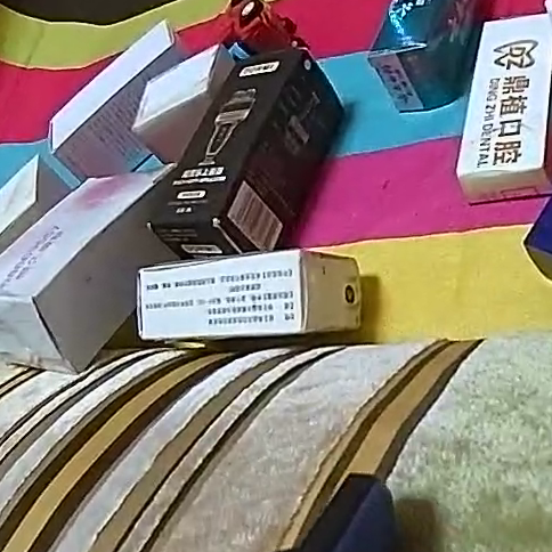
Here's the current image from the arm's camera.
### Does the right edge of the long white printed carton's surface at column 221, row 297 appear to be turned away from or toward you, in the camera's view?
Toward

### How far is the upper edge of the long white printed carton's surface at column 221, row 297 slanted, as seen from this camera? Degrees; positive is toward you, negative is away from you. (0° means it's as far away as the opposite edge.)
-3

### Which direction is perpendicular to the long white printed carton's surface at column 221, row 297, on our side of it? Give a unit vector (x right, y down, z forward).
[-0.59, -0.07, -0.80]

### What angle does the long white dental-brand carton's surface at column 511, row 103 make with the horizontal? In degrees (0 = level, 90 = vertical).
1°

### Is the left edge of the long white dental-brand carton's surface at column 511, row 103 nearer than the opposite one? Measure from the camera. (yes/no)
No

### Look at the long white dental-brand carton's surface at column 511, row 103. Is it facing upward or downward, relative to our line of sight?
Up

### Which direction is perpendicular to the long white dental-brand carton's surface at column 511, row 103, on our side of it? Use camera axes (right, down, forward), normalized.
[-0.52, -0.50, -0.69]

